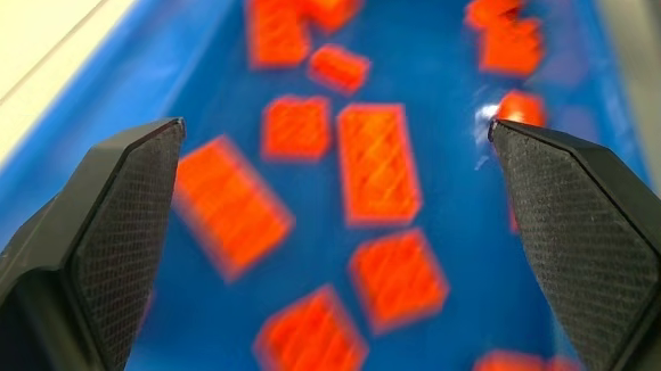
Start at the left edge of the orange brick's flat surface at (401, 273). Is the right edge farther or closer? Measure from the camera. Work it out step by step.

Normal (right, down, forward): x=0.12, y=-0.48, z=-0.87
Result: farther

